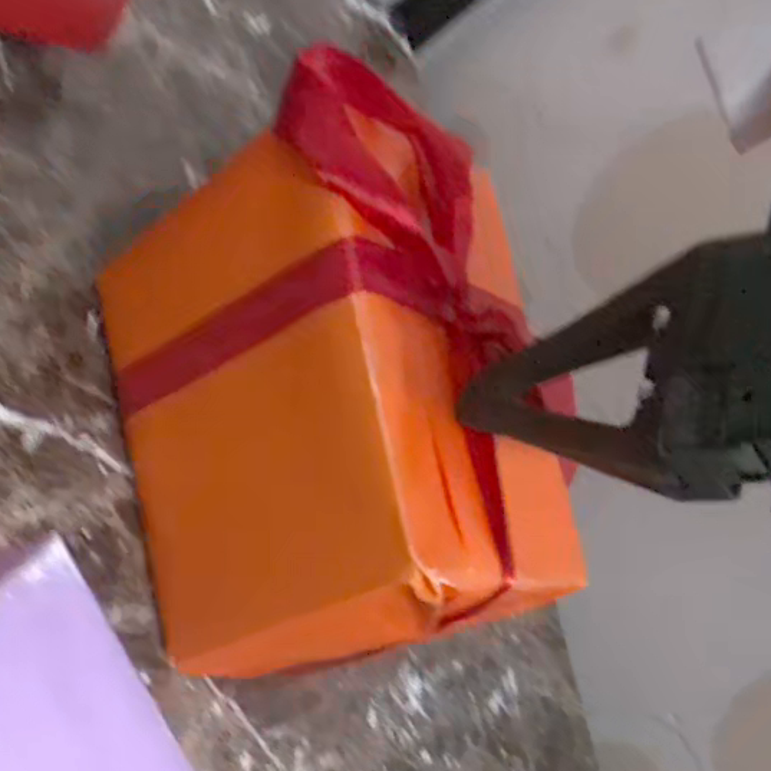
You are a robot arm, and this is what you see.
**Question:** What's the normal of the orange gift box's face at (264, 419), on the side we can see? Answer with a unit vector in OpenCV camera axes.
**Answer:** x=-0.48, y=-0.15, z=-0.86

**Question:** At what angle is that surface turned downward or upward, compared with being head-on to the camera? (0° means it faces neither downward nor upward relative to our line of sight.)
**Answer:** 9 degrees upward

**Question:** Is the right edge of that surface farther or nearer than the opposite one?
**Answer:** nearer

